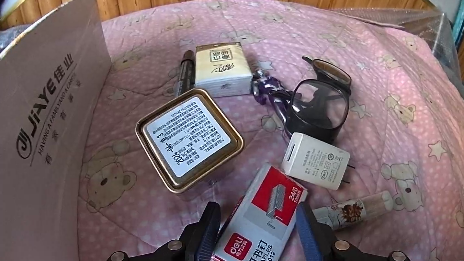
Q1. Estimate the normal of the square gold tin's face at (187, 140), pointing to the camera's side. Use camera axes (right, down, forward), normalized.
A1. [0.14, -0.40, -0.91]

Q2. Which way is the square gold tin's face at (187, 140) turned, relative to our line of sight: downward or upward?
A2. up

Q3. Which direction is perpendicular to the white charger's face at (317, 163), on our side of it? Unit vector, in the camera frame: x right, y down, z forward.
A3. [0.00, -0.18, -0.98]

